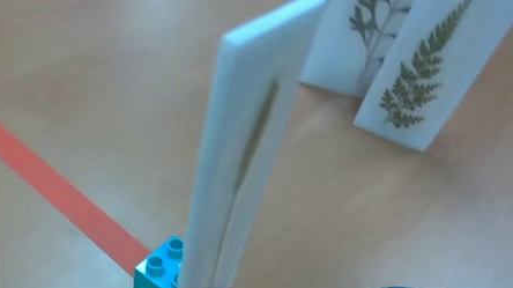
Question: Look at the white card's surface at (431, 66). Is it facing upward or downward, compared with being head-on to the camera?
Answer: Down

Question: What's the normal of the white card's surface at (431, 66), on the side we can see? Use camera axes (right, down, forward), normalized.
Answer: (-0.35, 0.48, -0.81)

